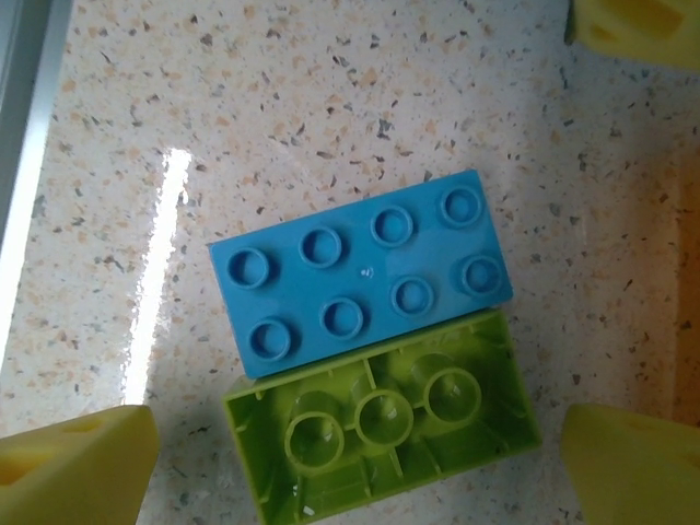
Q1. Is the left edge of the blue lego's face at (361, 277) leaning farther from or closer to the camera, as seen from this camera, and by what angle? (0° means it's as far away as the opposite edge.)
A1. 5° closer

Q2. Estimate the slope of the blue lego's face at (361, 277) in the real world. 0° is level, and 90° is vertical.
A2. 1°

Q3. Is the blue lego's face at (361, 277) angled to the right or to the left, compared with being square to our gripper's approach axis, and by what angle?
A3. 5° right

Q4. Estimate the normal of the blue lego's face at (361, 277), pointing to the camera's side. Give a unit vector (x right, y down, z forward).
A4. [0.06, -0.04, -1.00]

